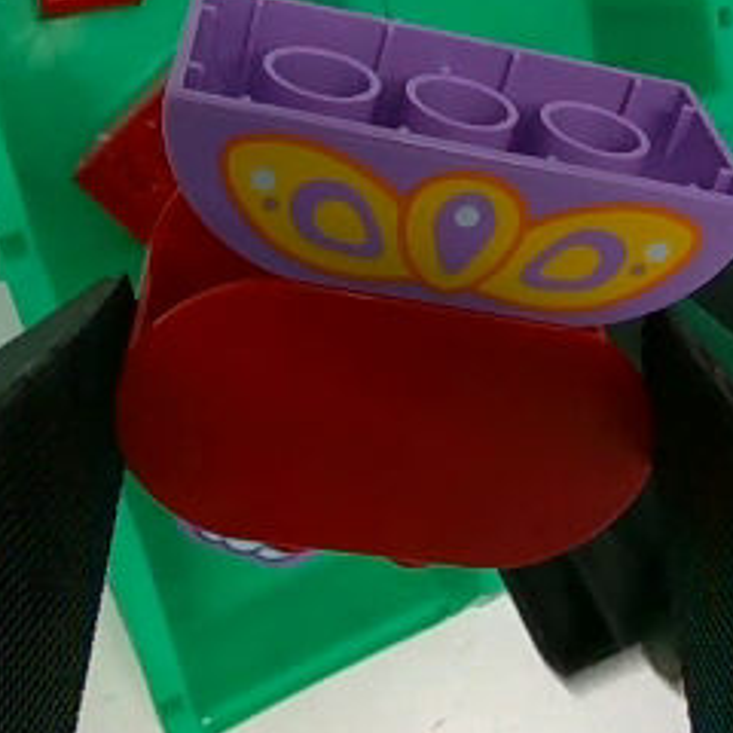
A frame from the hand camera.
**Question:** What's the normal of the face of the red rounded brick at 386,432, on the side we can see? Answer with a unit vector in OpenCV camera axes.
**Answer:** [0.03, 0.61, -0.79]

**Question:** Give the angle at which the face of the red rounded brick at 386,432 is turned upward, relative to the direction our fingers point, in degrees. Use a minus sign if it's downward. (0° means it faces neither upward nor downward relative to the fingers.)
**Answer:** 22

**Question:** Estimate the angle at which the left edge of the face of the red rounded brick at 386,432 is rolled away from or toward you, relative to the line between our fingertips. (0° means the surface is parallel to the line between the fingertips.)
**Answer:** 6° toward

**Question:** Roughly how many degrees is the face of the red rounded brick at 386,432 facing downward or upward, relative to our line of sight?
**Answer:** 41° down

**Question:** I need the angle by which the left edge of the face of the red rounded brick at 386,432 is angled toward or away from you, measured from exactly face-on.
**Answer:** 4° toward

